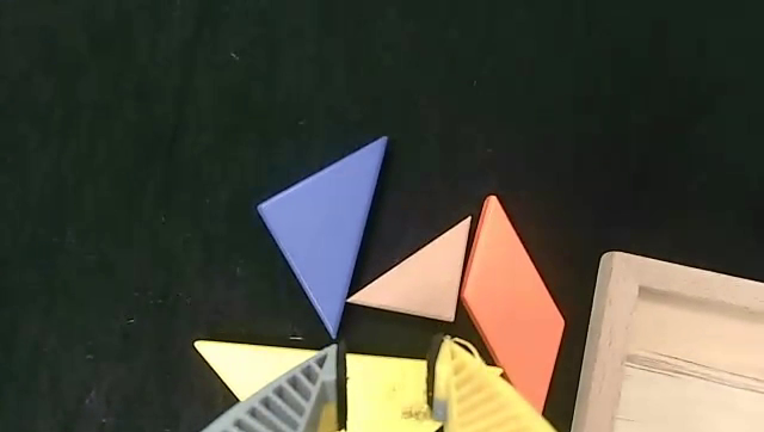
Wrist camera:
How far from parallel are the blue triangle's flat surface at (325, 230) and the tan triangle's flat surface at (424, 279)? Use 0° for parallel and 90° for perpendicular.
3°

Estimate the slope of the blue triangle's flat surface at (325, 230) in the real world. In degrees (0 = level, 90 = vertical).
0°

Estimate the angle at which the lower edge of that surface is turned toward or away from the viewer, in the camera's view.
9° toward

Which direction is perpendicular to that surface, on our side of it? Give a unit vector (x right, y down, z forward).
[0.09, -0.18, -0.98]

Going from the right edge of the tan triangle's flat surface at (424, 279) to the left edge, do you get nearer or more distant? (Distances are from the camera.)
Nearer

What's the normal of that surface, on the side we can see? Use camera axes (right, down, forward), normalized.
[0.13, -0.14, -0.98]

